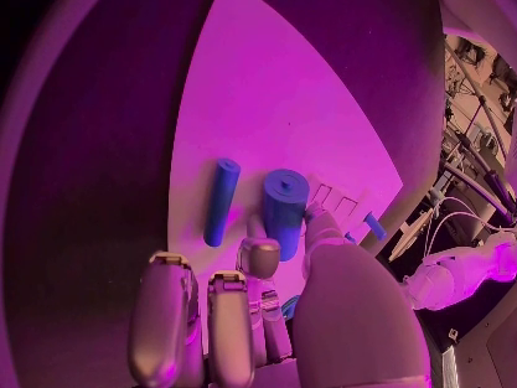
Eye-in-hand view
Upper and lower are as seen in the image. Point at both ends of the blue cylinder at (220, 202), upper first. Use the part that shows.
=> (230, 160) and (211, 246)
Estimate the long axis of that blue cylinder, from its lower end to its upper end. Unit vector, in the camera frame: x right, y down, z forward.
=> (0.36, -0.84, -0.41)
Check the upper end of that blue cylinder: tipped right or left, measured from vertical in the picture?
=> right
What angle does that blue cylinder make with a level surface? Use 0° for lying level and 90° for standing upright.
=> 1 degree
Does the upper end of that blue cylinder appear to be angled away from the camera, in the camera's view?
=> no
